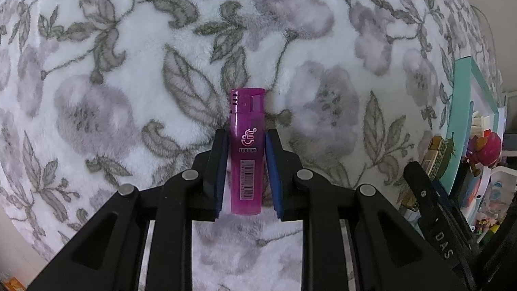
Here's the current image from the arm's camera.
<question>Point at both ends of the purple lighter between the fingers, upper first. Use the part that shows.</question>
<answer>(246, 88) and (247, 215)</answer>
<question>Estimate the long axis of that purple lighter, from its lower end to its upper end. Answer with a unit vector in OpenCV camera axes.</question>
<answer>x=-0.01, y=-0.98, z=-0.21</answer>
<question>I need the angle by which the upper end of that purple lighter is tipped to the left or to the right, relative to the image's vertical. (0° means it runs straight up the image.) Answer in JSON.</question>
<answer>{"direction": "left", "degrees": 1}</answer>
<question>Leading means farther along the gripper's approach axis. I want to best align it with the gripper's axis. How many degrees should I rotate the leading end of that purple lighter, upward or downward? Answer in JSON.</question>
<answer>{"turn": "down", "degrees": 69}</answer>
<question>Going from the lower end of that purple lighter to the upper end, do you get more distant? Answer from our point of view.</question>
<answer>no</answer>
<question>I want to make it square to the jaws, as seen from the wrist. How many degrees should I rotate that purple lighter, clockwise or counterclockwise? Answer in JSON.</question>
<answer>{"turn": "CW", "degrees": 1}</answer>
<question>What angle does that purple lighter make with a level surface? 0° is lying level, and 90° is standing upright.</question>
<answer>2 degrees</answer>
